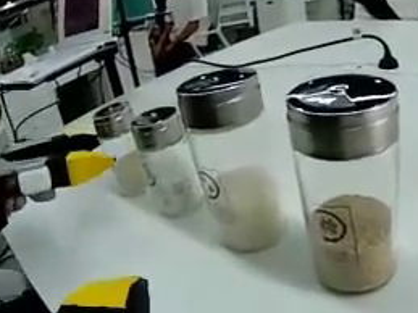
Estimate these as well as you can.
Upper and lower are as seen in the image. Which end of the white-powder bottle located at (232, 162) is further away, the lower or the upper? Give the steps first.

Ends: lower (259, 250); upper (210, 72)
Axis, upper to lower (right, down, forward): x=0.26, y=0.87, z=0.41
Result: lower

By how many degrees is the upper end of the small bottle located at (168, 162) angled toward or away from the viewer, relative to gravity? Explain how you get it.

Ends: upper (152, 109); lower (186, 214)
Axis, lower to upper (right, down, forward): x=-0.24, y=-0.87, z=-0.43
Up: x=-0.25, y=-0.86, z=-0.45
Result: away by 1 degree

